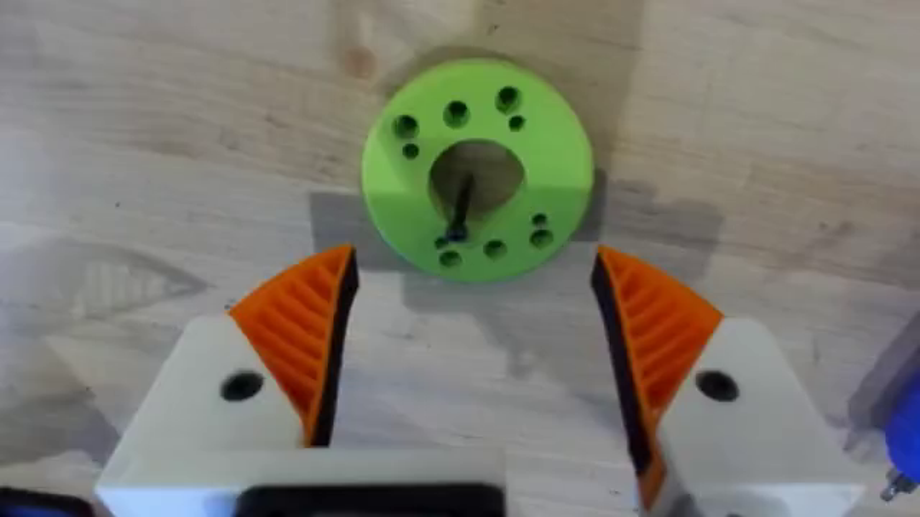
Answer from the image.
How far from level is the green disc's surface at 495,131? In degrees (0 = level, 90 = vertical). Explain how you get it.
Normal (right, down, forward): x=-0.03, y=0.50, z=-0.86
Up: x=-0.03, y=0.49, z=-0.87
Result: 1°

